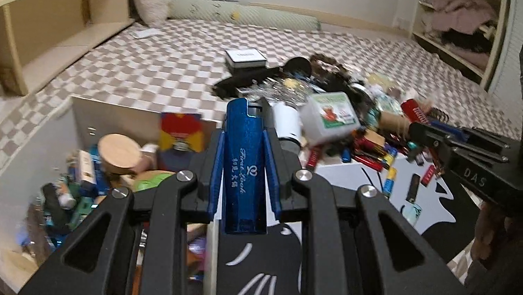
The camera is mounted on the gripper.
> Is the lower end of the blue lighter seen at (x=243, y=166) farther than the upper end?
No
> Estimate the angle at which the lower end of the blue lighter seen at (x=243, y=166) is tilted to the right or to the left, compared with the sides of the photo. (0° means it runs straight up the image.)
1° to the right
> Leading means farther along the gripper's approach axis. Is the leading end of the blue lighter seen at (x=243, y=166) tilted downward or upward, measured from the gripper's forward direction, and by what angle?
39° upward
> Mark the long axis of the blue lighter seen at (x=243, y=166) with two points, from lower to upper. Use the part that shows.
(x=245, y=234) and (x=242, y=98)
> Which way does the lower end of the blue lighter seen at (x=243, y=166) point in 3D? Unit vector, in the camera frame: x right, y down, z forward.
[0.06, 0.95, -0.31]
